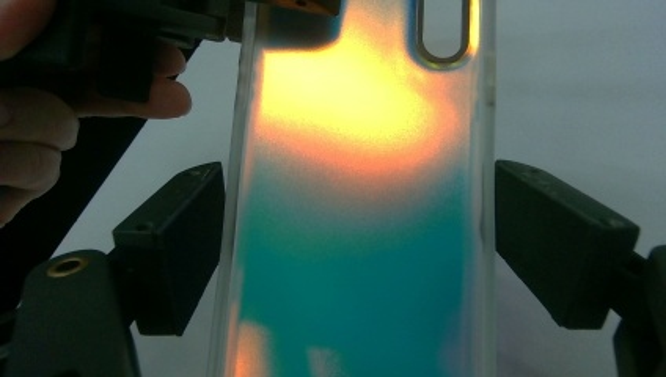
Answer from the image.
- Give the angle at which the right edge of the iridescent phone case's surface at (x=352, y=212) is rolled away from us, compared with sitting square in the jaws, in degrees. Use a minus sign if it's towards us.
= -2
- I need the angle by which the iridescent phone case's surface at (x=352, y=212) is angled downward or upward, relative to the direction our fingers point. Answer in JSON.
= {"direction": "up", "degrees": 25}
